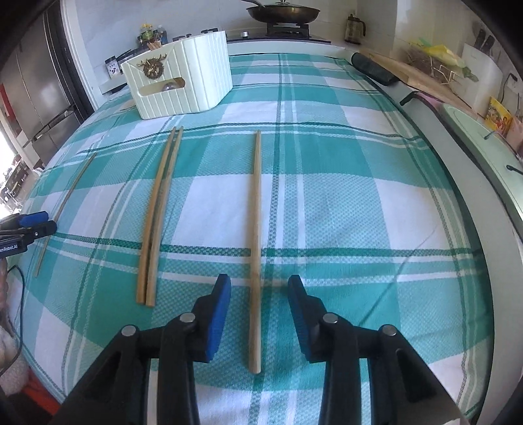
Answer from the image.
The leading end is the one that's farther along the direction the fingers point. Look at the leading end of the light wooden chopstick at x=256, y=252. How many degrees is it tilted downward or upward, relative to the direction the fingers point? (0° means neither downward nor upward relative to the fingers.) up by 43 deg
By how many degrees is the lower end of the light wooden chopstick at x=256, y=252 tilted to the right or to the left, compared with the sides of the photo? left by 1 deg
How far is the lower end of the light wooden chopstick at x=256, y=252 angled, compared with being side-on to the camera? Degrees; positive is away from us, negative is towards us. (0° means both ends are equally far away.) -37
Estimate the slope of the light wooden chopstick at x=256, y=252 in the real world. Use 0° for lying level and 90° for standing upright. 1 deg
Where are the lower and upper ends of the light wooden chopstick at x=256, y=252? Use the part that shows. x=254, y=373 and x=258, y=130
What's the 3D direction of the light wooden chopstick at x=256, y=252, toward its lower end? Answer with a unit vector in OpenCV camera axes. x=0.00, y=0.81, z=-0.58
